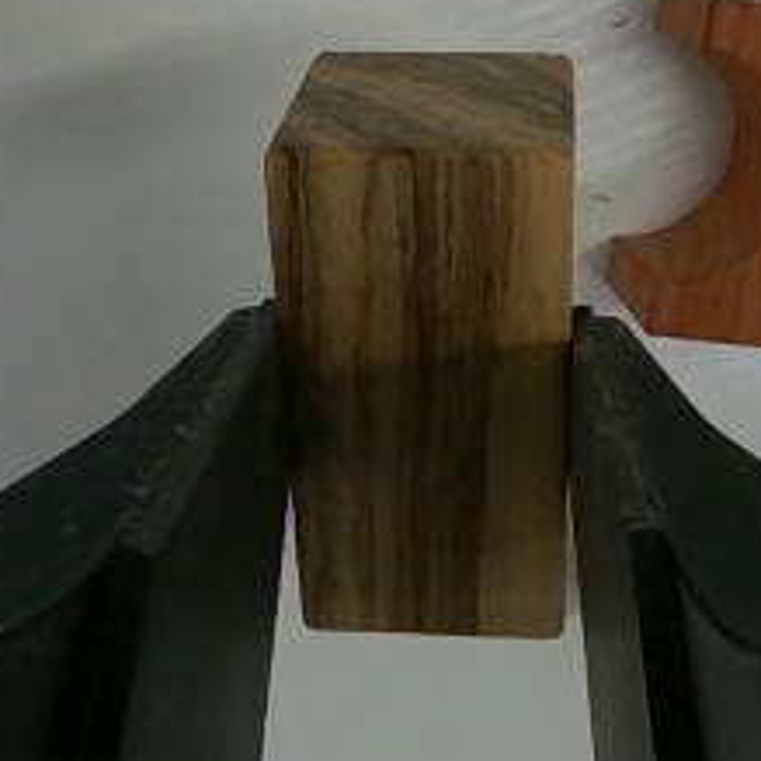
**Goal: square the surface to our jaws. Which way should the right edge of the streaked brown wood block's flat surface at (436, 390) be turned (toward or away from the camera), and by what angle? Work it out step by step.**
Normal (right, down, forward): (-0.11, 0.53, -0.84)
Line between the fingertips: (1.00, 0.00, -0.08)
Result: turn it away from the camera by 3°

